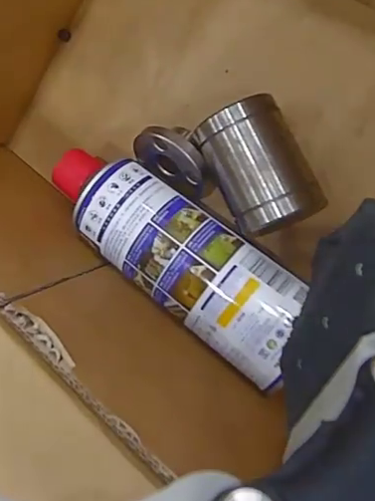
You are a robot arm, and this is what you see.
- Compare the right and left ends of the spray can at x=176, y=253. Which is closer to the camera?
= the right end
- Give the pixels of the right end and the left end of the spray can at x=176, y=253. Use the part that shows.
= x=301, y=359 and x=63, y=157
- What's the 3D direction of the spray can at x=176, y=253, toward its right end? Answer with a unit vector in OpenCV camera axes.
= (0.76, 0.63, -0.17)
